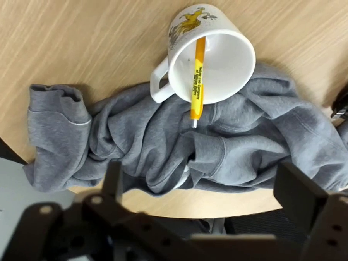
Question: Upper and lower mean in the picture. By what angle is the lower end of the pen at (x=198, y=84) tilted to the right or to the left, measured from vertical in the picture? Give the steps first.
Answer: Ends: lower (x=195, y=128); upper (x=200, y=36)
Result: 3 degrees left

